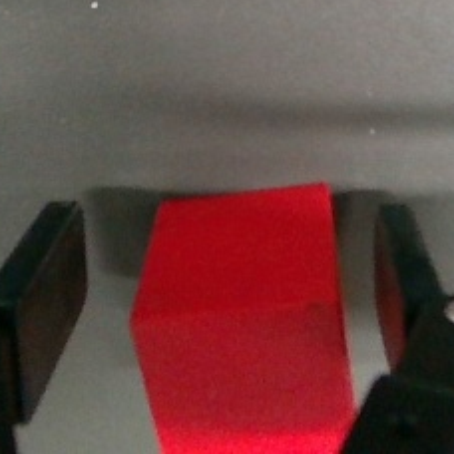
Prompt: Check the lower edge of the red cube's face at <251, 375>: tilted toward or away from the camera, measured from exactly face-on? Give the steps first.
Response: Normal (right, down, forward): (-0.05, 0.55, -0.83)
Result: away from the camera

